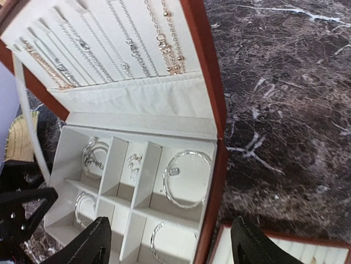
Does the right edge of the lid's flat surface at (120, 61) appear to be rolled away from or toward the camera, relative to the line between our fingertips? toward the camera
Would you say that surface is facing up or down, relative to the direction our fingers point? down
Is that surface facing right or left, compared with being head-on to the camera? left
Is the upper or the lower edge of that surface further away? the lower edge
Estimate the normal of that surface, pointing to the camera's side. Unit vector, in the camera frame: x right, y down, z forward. (-0.27, 0.84, -0.47)
